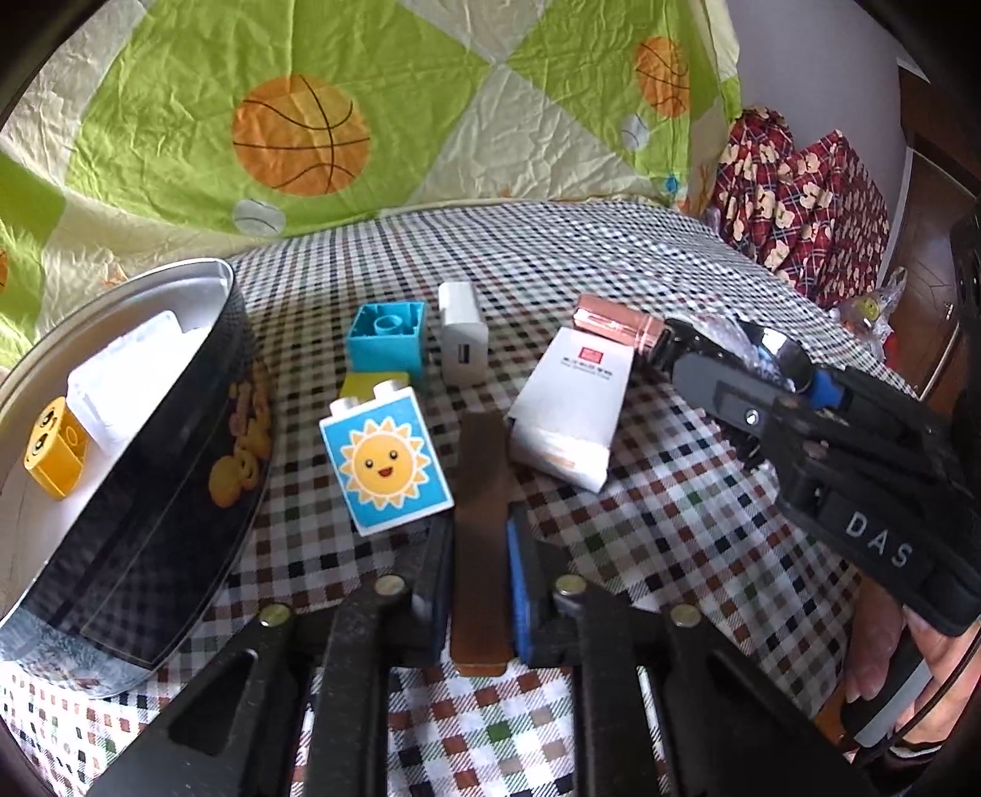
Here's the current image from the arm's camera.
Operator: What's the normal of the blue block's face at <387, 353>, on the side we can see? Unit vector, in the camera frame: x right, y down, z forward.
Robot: (0.04, 0.61, -0.79)
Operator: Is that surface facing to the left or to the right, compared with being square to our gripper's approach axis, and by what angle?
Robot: Right by 1 degree
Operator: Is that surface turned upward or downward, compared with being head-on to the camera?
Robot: Down
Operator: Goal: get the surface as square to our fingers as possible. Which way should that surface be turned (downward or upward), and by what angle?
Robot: Turn it up by 25 degrees
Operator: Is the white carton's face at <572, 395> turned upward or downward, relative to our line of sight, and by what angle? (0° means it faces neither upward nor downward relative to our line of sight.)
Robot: Up by 49 degrees
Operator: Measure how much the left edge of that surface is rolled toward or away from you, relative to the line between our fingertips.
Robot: Toward by 2 degrees
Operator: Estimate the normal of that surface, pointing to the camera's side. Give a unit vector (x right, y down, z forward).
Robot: (0.06, -0.74, -0.67)
